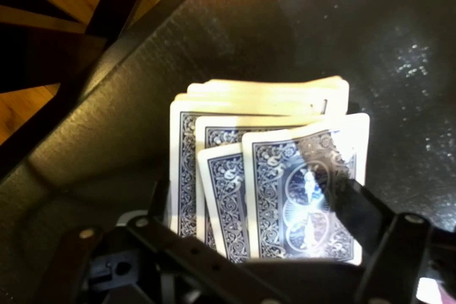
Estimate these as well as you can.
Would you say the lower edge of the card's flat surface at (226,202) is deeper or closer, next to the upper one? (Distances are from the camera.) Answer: deeper
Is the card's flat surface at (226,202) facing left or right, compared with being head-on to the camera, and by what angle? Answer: right by 5 degrees
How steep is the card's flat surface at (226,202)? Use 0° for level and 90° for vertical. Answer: 6 degrees
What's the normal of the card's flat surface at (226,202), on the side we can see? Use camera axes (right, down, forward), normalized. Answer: x=0.09, y=0.22, z=-0.97
